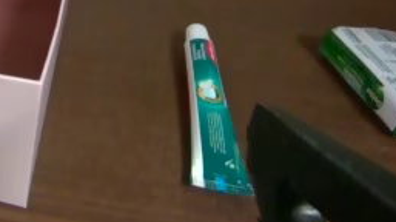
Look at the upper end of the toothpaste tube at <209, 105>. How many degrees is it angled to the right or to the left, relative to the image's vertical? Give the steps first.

Ends: upper <197, 24>; lower <222, 194>
Result: Left by 8 degrees

